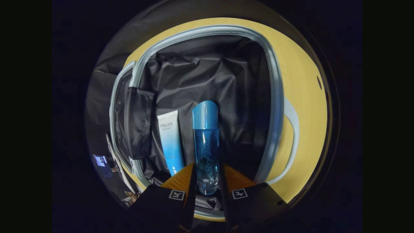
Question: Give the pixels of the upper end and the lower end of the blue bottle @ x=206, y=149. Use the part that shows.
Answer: x=203, y=100 and x=210, y=195

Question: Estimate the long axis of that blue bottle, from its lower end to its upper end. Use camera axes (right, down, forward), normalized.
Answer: (-0.06, -0.99, 0.10)

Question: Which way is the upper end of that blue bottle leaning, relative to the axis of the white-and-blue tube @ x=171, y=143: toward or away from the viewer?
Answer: toward the viewer

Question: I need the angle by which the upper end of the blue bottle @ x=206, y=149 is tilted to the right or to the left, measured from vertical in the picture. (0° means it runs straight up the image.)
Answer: to the left by 4°

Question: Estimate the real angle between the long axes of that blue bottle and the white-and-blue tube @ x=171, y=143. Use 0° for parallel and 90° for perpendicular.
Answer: 11°

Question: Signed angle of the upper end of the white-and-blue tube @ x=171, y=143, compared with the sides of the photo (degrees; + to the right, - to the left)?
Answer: -9

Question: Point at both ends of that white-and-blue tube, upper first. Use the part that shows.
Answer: x=167, y=110 and x=178, y=175

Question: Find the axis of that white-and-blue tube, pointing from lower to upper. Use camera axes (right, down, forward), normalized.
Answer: (-0.16, -0.95, 0.26)

